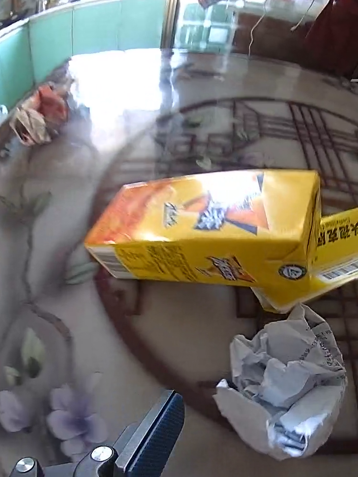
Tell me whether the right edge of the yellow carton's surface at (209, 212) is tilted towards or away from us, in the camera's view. Towards us
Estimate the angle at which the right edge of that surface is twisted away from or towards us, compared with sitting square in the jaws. 11 deg towards us
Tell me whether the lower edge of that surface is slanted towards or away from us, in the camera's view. Towards us
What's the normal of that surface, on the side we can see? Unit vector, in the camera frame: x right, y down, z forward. x=-0.43, y=-0.65, z=-0.62
